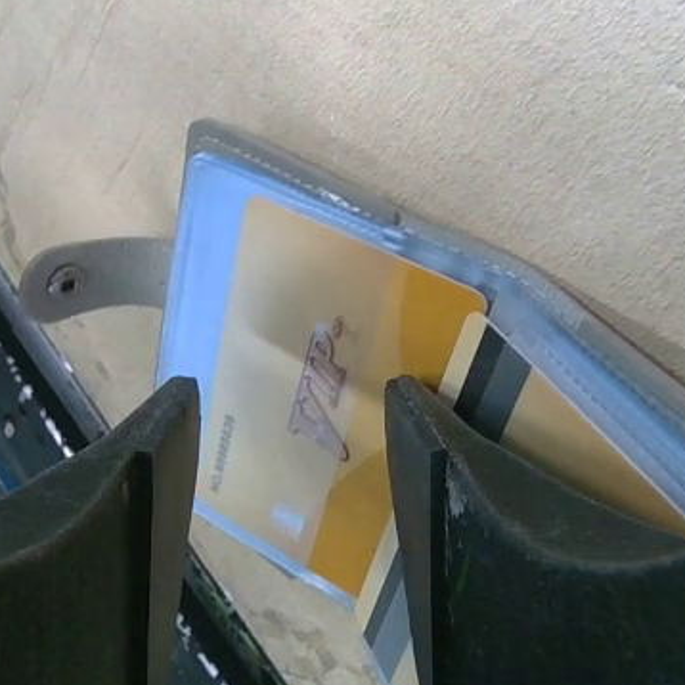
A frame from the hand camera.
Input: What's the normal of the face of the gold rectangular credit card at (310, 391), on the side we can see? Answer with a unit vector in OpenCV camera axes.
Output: x=-0.51, y=0.36, z=-0.78
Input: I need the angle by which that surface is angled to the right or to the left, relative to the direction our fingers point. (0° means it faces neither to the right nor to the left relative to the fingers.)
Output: 37° to the left.
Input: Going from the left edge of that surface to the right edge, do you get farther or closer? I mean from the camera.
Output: Closer.
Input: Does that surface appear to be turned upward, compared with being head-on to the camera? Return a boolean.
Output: False
